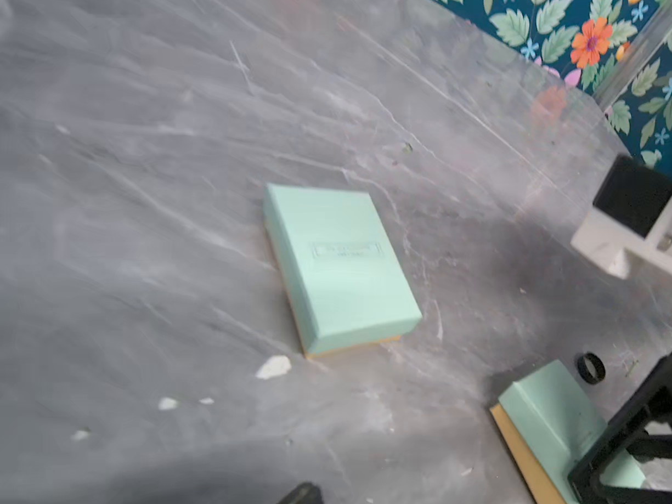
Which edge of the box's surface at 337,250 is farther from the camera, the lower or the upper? upper
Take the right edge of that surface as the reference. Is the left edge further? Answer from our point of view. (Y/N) N
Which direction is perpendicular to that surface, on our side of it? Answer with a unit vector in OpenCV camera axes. [0.26, -0.60, -0.75]
